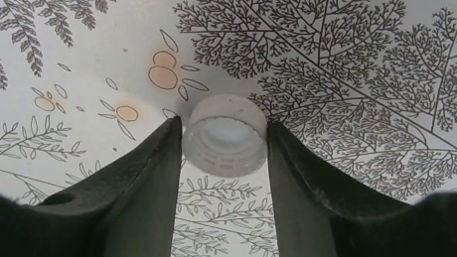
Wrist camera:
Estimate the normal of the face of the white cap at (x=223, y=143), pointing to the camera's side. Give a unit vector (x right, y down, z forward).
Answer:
[-0.03, 0.52, -0.85]
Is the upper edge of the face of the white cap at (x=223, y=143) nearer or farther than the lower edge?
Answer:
Nearer.
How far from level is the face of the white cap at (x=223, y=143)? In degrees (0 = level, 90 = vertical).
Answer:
10 degrees.
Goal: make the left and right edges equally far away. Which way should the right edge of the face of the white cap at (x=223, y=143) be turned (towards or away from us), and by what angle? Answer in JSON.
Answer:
{"turn": "away", "degrees": 3}
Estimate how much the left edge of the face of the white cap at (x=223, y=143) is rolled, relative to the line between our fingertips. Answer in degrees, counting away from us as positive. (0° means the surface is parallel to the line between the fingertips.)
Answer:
2
